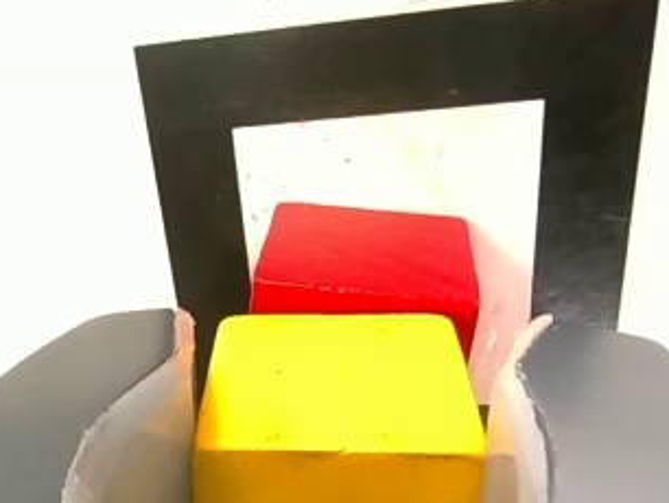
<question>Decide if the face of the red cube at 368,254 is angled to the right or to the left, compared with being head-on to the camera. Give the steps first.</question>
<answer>Normal (right, down, forward): x=0.09, y=-0.91, z=-0.40
Result: Right.</answer>
